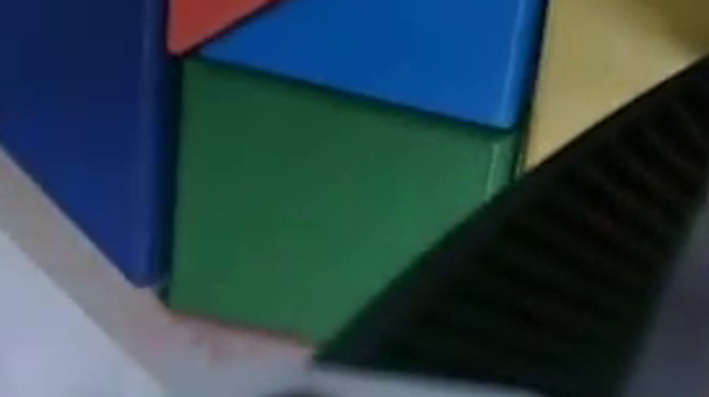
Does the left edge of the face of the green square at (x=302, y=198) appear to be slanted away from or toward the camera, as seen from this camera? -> Away
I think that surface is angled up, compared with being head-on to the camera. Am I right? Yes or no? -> No
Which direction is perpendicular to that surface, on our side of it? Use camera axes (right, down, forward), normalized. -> [-0.38, 0.62, -0.69]
